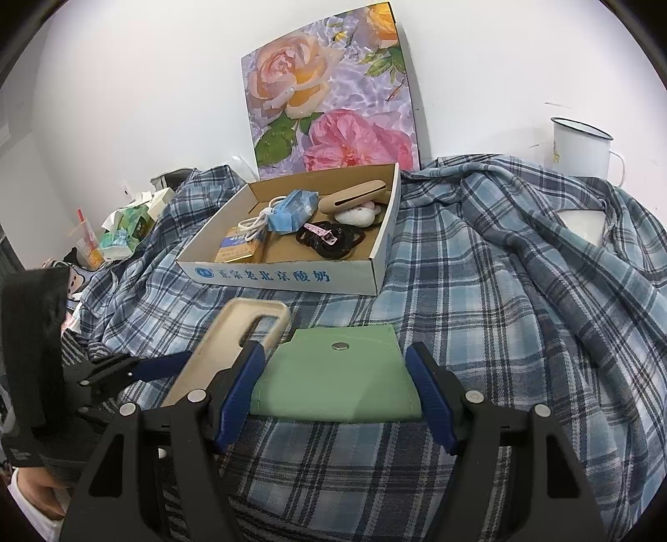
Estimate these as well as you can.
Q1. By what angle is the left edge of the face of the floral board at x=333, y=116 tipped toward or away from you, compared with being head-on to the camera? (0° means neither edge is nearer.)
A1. away by 28°

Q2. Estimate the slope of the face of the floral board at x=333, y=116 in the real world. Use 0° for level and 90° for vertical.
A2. 74°

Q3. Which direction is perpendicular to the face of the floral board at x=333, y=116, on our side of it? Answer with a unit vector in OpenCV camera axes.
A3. (-0.46, 0.44, -0.77)

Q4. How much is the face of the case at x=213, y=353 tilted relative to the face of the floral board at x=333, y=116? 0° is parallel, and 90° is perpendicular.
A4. 75°

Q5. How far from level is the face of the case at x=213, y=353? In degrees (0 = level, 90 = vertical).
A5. 16°

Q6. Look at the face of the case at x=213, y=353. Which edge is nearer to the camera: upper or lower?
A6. lower

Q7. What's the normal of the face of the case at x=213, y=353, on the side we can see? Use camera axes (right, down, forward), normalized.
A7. (-0.02, -0.70, -0.71)

